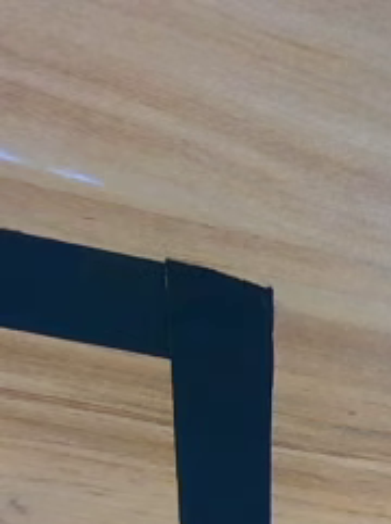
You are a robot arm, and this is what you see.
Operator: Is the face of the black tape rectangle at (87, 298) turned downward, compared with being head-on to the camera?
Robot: yes
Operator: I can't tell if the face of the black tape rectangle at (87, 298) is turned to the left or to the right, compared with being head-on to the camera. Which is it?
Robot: left
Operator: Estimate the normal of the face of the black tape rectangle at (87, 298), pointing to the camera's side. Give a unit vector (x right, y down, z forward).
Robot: x=-0.40, y=0.26, z=-0.88
